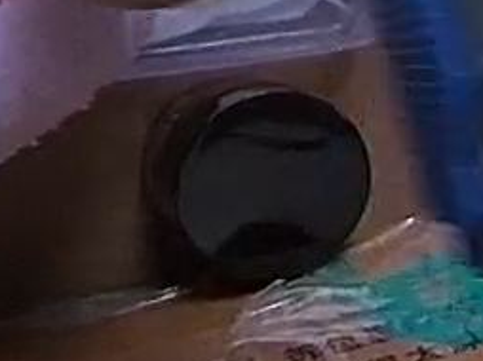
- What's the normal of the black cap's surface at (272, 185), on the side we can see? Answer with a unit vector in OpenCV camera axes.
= (0.28, 0.06, -0.96)
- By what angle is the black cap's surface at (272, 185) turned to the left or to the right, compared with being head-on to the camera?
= To the right by 18 degrees.
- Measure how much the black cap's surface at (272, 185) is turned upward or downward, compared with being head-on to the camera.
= Downward by 4 degrees.
